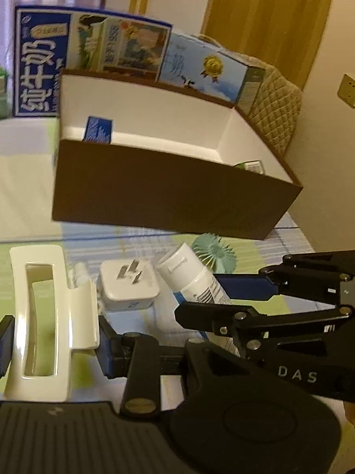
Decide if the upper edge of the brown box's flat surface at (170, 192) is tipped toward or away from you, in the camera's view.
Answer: toward
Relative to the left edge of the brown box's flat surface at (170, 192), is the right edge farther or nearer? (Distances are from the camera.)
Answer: farther
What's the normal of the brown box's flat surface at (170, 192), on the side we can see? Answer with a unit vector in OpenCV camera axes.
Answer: [0.22, 0.78, -0.59]
